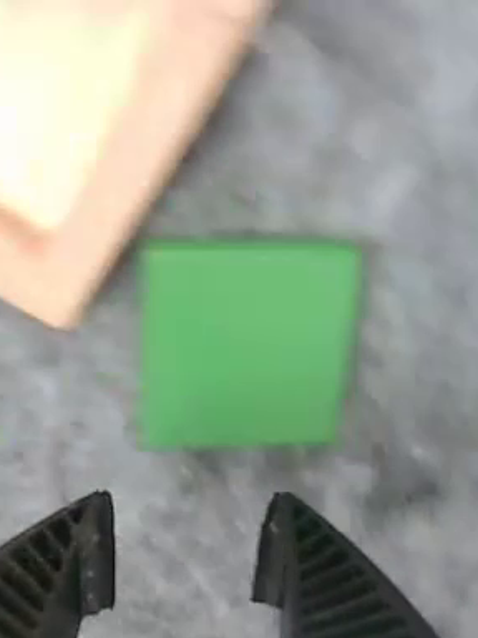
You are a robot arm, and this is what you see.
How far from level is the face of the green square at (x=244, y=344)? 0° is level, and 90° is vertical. 5 degrees.
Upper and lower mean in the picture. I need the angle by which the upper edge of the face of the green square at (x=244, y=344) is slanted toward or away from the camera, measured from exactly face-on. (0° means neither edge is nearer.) 22 degrees toward.
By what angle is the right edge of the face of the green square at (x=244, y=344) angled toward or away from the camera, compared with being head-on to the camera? 11 degrees away.
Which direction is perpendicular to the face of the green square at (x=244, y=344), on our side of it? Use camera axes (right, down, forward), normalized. [0.17, 0.34, -0.92]
